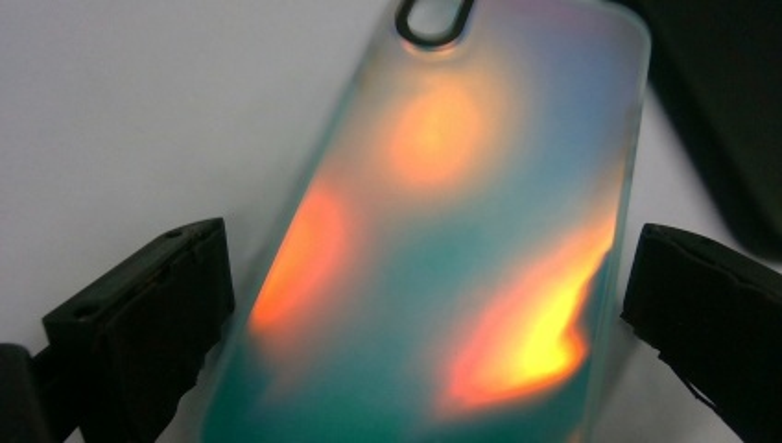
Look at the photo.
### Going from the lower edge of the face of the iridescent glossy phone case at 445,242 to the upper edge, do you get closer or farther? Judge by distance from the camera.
Farther.

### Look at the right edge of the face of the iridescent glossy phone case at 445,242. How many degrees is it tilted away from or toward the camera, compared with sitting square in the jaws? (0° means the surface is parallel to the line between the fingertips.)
Toward by 1 degree.

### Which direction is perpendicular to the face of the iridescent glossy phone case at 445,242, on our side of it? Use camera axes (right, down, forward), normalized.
[-0.02, -0.31, -0.95]

